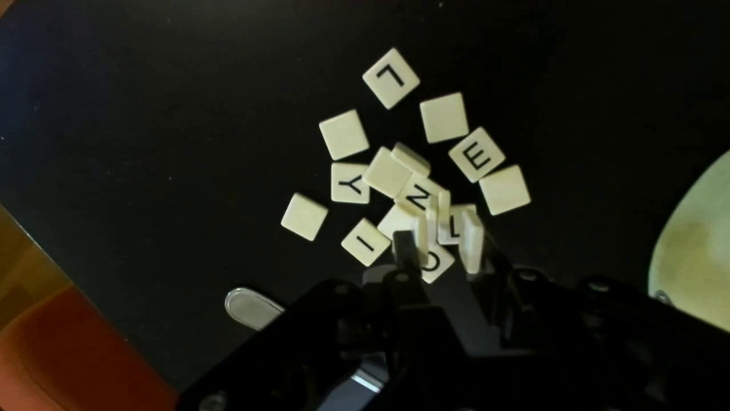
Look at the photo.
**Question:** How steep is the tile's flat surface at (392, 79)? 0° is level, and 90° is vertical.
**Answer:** 2 degrees.

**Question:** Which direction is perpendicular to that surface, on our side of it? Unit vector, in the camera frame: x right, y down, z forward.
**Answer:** (-0.16, 0.27, -0.95)

